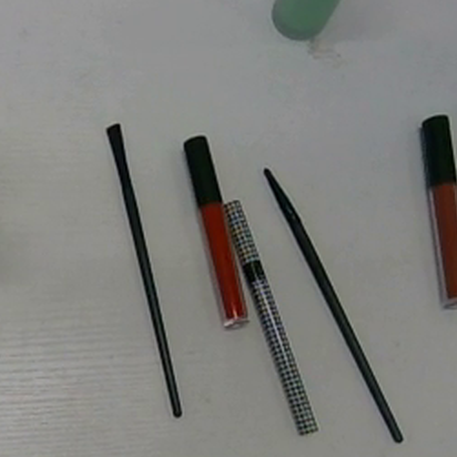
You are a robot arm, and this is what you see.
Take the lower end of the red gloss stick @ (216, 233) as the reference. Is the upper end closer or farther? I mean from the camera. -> Farther
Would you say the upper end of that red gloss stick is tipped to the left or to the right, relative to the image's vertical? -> To the left
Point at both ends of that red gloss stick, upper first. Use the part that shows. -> (192, 137) and (239, 326)
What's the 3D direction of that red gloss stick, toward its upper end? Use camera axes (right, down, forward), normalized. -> x=-0.26, y=-0.93, z=0.28
